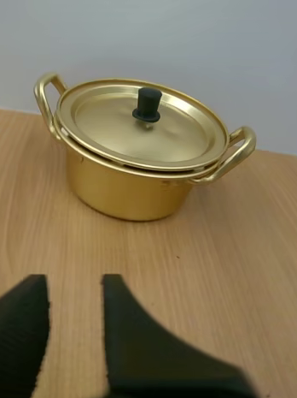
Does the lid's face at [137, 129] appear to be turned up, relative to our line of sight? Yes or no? yes
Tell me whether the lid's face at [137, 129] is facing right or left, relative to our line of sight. right
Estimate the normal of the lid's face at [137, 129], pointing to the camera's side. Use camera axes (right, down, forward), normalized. [0.24, -0.73, -0.64]
